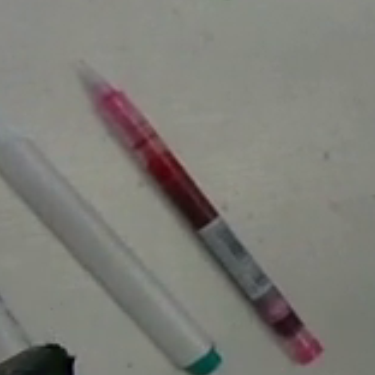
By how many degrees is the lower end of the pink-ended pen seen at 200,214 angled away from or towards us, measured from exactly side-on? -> 3 deg away
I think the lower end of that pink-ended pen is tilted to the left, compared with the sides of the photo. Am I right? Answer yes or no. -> no
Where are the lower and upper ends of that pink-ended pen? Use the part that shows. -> 314,359 and 81,62
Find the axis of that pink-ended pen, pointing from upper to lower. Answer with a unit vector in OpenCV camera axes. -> [0.61, 0.80, 0.02]
